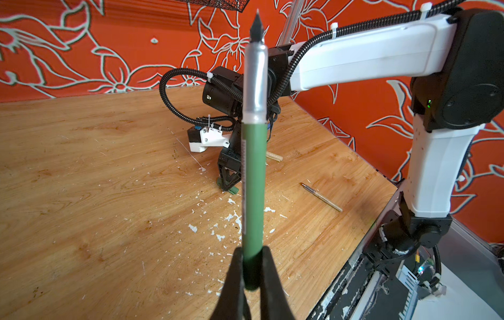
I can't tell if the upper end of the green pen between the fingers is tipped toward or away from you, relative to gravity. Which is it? away
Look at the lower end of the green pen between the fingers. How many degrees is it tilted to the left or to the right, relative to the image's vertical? left by 1°
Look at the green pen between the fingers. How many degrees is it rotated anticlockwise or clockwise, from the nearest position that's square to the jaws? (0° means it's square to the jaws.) clockwise by 1°
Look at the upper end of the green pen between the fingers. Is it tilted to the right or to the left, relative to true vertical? left
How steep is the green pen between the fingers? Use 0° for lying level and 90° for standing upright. 51°
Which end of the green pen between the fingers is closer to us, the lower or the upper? upper
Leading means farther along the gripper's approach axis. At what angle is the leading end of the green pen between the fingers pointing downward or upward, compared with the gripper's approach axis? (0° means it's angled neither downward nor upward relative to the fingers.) up by 71°
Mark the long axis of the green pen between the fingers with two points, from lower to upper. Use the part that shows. (252,289) and (257,10)
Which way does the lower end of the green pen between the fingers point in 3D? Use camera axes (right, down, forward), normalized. [-0.02, 0.99, 0.16]
